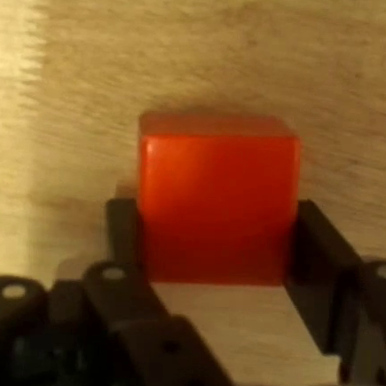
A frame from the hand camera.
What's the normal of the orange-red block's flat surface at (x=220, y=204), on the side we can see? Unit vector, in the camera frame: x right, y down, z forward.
[0.11, 0.27, -0.95]

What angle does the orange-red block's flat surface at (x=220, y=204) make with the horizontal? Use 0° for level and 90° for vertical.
4 degrees.

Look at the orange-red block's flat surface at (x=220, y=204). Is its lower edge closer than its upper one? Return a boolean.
False

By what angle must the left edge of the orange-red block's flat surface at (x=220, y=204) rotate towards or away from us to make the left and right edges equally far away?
Turn it 9 degrees away from us.

